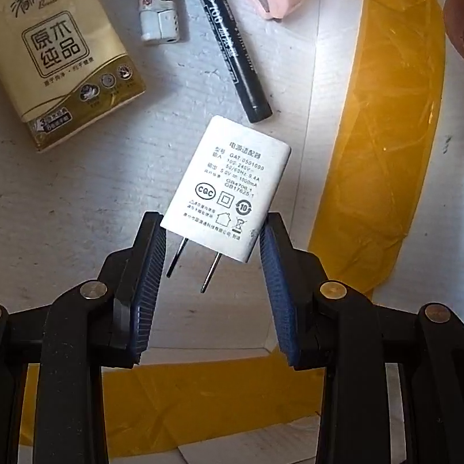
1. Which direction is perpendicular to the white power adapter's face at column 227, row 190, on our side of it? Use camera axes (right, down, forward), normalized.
[0.06, -0.01, -1.00]
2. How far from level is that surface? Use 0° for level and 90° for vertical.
27°
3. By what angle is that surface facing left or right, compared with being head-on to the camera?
right by 3°
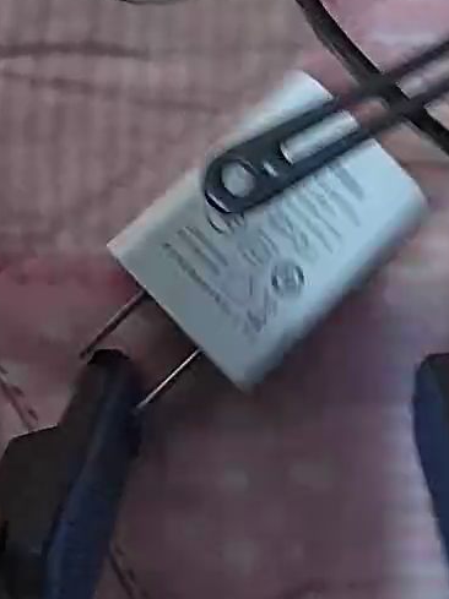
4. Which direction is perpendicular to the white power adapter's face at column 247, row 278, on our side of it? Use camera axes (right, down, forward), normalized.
[0.14, 0.08, -0.99]
